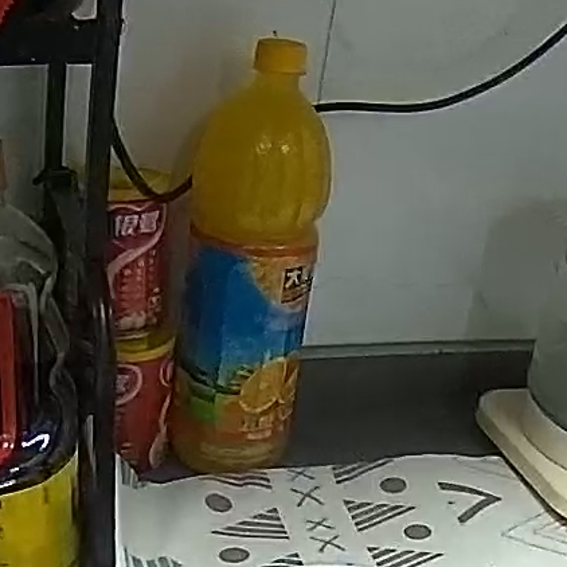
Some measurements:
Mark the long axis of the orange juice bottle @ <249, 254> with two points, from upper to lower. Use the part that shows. <274, 37> and <228, 472>
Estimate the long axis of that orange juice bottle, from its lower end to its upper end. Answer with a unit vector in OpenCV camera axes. (0.11, -0.95, -0.30)
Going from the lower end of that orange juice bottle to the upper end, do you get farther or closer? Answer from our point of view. Closer
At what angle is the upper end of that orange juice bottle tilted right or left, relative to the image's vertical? 6 deg right
